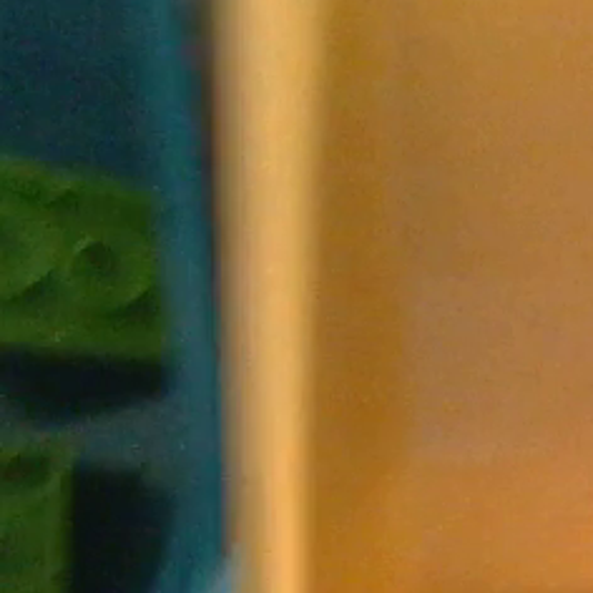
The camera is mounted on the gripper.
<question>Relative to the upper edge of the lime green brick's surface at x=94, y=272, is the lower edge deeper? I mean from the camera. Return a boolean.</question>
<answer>False</answer>
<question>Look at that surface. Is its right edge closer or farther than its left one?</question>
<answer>Farther.</answer>
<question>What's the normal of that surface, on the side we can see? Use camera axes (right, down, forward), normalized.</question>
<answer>(0.41, -0.24, -0.88)</answer>
